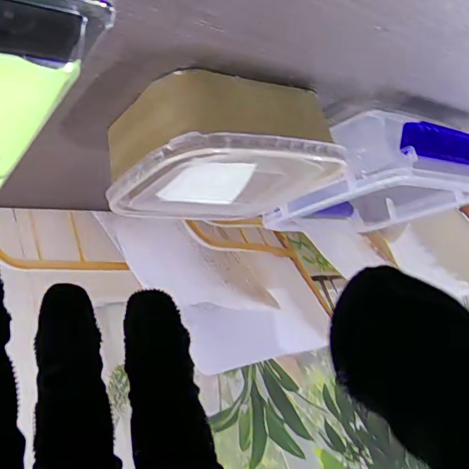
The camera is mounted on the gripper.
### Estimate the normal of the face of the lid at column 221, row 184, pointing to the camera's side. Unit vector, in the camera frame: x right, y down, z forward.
x=0.23, y=0.94, z=-0.25

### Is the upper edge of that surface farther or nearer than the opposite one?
nearer

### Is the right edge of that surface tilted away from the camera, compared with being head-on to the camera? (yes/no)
yes

